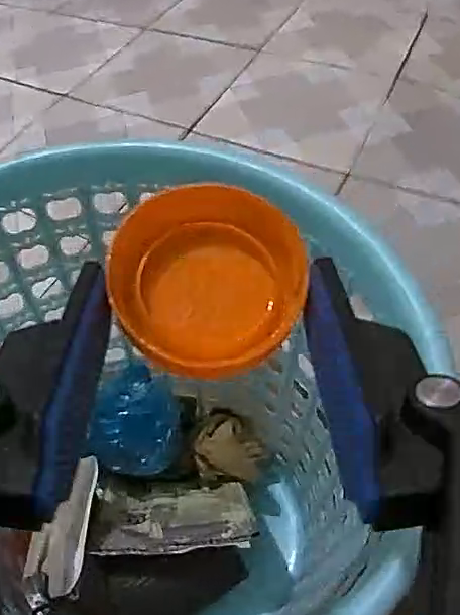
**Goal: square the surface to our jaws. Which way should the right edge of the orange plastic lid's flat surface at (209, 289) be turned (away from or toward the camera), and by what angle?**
turn it away from the camera by 3°

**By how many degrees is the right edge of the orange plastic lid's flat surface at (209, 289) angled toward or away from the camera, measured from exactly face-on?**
toward the camera by 3°

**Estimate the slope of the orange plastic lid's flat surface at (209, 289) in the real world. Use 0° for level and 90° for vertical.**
18°

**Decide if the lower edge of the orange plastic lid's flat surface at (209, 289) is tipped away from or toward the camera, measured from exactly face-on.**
toward the camera

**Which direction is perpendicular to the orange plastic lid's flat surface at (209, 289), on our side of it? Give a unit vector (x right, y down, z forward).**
x=-0.02, y=-0.31, z=-0.95

